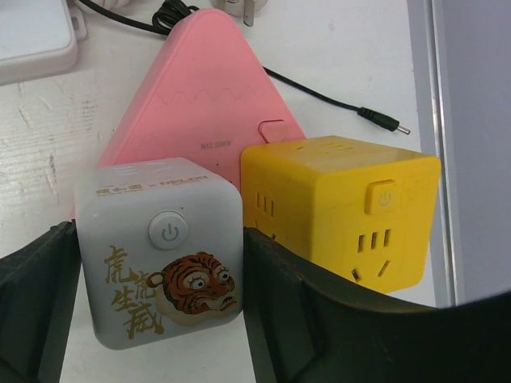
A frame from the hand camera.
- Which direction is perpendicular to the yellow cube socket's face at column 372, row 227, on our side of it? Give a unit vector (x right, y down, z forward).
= [0.46, 0.23, -0.86]
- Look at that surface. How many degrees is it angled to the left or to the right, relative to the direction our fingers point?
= 16° to the right
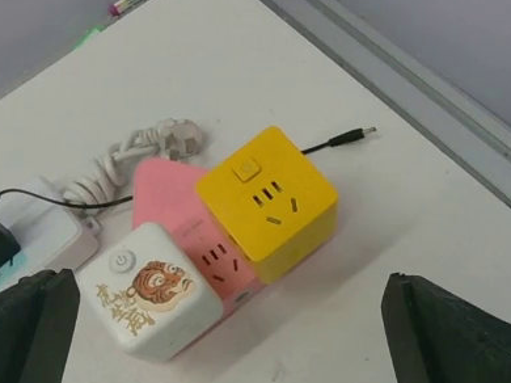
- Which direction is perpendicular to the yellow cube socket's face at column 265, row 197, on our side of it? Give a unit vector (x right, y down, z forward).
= [-0.10, -0.38, -0.92]
